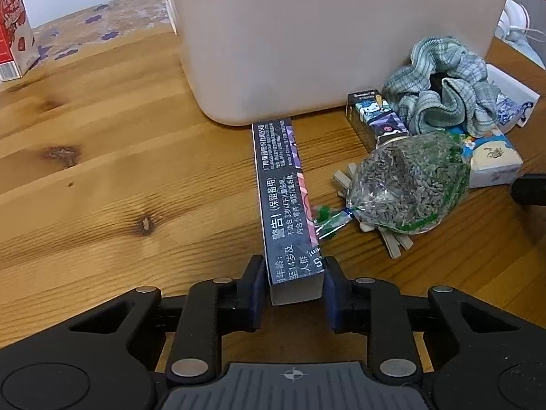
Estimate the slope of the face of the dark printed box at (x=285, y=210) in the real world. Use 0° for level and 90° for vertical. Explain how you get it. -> Normal (right, down, forward): [-0.24, -0.63, -0.74]
Up: [-0.02, -0.62, -0.78]
Result: 13 degrees.
